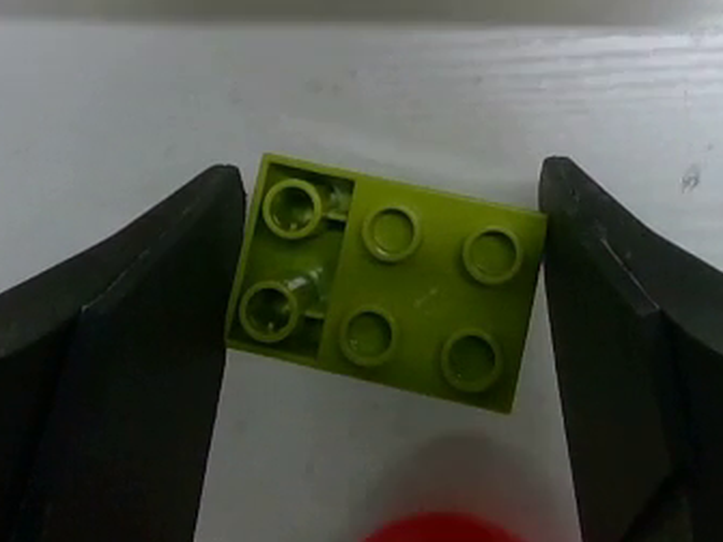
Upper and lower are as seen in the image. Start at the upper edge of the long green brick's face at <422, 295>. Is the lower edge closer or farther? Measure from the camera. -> Farther
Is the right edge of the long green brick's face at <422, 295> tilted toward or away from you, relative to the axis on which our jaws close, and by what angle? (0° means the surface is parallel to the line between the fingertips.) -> Toward by 1°
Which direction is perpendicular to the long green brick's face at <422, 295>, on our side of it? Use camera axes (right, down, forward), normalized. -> x=-0.10, y=0.12, z=-0.99
